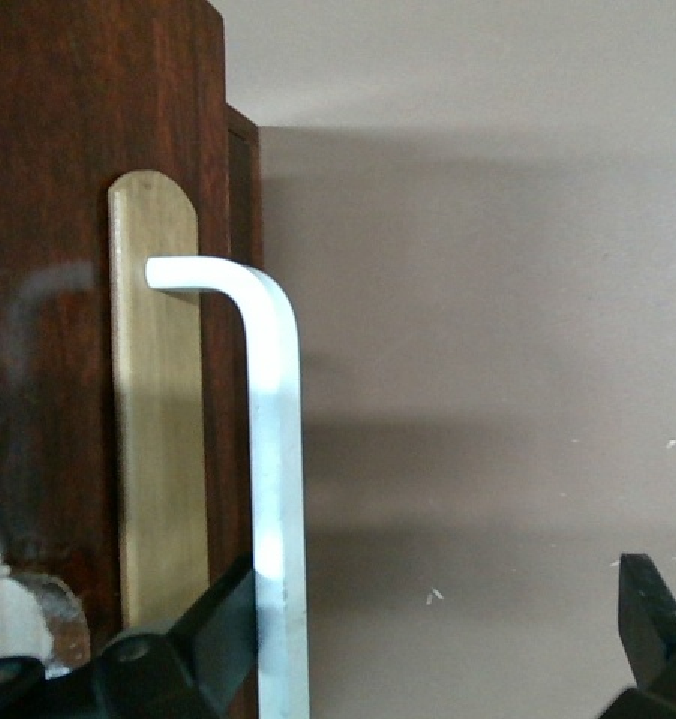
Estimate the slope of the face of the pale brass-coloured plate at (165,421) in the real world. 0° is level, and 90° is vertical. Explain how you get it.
Normal (right, down, forward): (0.84, -0.06, -0.54)
Up: (-0.39, 0.02, -0.92)
Result: 80 degrees
